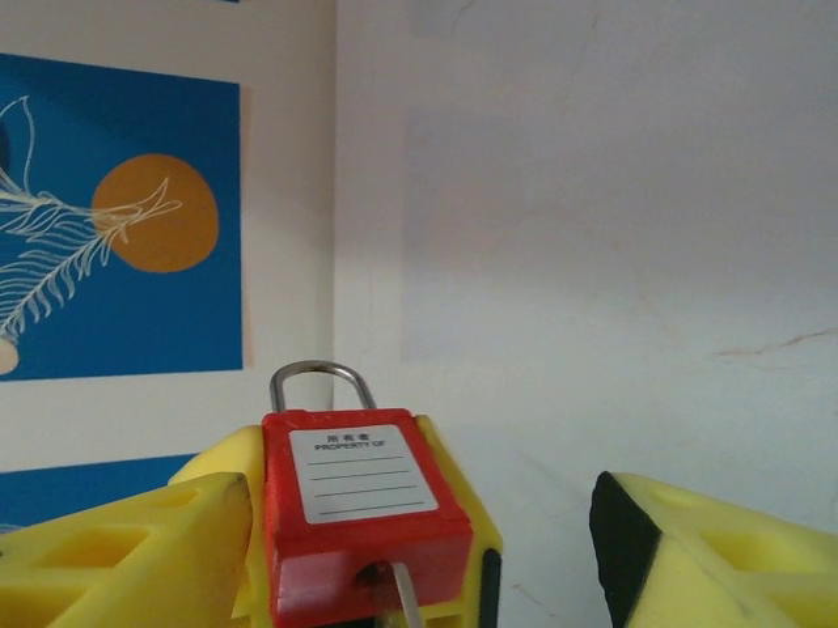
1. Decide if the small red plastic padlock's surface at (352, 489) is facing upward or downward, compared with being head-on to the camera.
Up
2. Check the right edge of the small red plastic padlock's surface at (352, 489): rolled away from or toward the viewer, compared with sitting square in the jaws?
Away
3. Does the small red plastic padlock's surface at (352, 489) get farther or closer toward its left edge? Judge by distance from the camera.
Closer
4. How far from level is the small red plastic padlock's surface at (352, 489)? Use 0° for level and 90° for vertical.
88 degrees
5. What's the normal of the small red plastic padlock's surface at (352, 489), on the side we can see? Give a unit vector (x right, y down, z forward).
x=0.16, y=-0.92, z=-0.35
